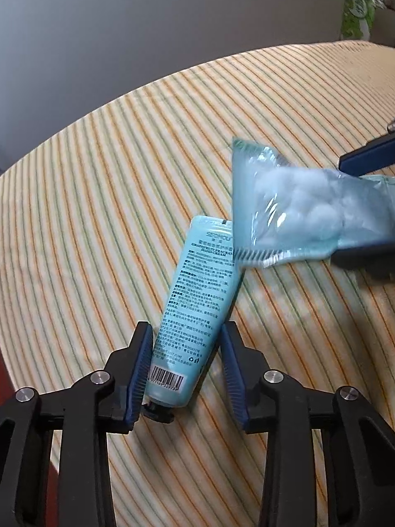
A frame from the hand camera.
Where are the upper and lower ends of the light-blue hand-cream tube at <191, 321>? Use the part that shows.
<222, 219> and <158, 421>
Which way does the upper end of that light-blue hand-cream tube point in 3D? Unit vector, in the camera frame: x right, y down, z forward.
[0.29, -0.91, 0.30]
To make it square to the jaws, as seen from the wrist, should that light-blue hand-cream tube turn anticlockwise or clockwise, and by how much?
Turn it 20 deg anticlockwise
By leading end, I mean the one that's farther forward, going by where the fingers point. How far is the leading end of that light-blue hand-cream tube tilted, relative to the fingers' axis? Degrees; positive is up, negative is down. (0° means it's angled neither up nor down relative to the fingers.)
57
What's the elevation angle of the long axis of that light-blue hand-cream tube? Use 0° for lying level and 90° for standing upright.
5 deg
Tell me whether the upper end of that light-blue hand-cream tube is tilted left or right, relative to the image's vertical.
Right
